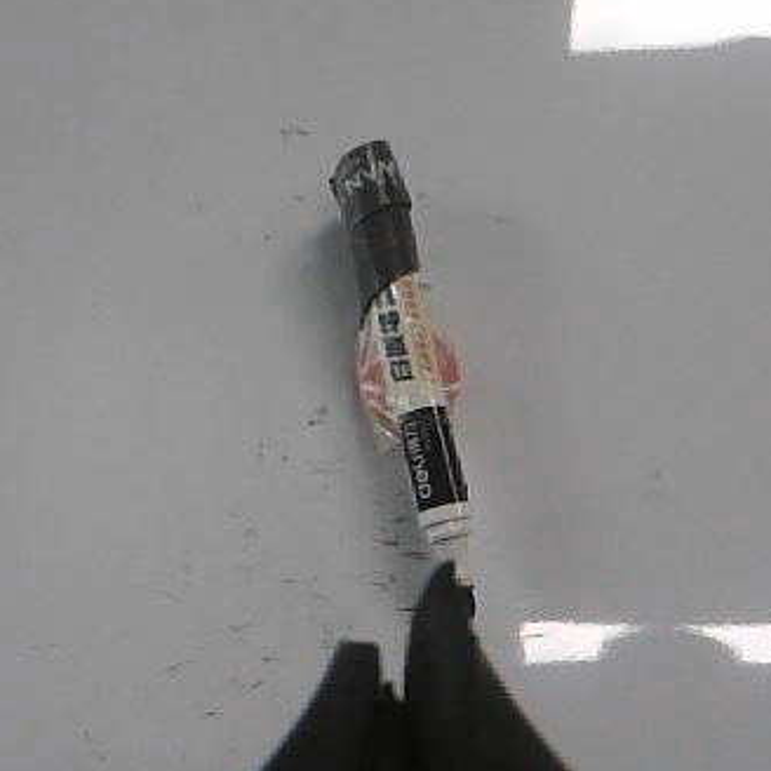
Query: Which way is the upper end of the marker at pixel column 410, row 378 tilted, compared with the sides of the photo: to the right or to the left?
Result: left
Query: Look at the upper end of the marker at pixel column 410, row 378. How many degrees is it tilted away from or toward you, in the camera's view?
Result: 15 degrees away
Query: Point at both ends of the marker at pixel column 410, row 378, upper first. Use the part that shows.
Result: column 359, row 145 and column 460, row 605
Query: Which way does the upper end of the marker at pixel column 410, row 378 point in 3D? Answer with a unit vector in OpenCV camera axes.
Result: (-0.20, -0.95, 0.24)
